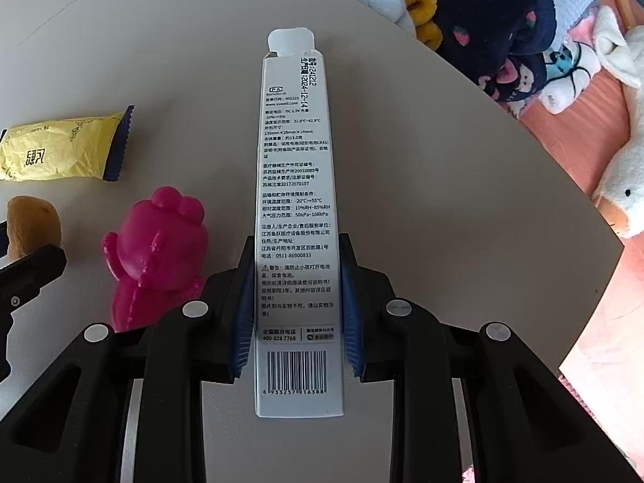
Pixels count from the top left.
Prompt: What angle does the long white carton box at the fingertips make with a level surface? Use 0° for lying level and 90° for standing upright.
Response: 2°

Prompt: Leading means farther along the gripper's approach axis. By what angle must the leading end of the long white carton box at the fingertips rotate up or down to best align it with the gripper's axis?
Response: turn it down by 50°

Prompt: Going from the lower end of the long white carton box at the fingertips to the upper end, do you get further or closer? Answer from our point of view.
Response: further

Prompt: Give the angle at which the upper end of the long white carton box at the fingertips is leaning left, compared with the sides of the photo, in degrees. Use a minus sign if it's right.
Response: 1

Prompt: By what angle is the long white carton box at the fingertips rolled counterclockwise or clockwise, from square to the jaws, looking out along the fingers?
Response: counterclockwise by 2°

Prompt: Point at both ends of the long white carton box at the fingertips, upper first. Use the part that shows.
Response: (x=292, y=28) and (x=300, y=417)

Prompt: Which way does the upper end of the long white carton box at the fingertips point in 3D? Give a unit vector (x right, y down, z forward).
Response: (-0.04, -0.98, 0.20)

